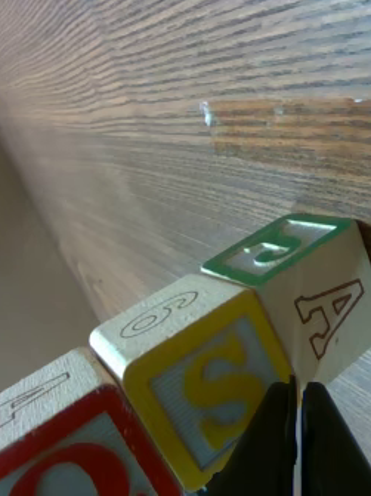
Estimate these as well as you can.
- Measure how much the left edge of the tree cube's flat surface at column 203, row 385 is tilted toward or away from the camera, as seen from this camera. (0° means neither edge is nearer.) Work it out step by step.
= Normal (right, down, forward): x=0.34, y=0.05, z=-0.94
Result: 23 degrees toward
